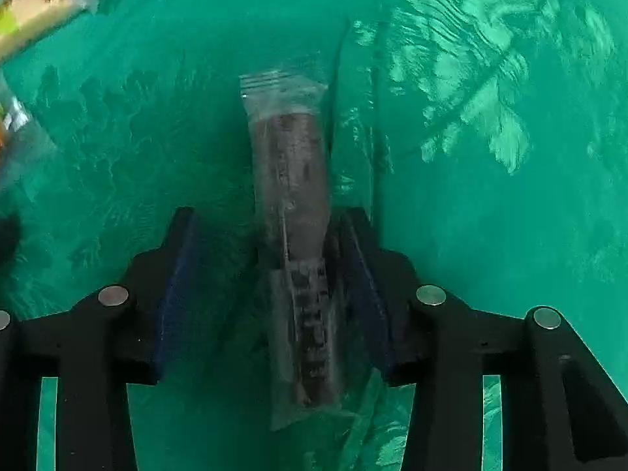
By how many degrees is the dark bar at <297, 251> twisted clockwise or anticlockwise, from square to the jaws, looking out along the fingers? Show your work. Ends: upper <280, 71>; lower <311, 427>
Axis, lower to upper (right, down, forward): (-0.10, -0.99, 0.02)
Fingers: (-0.11, -0.52, 0.84)
Result: 6° anticlockwise
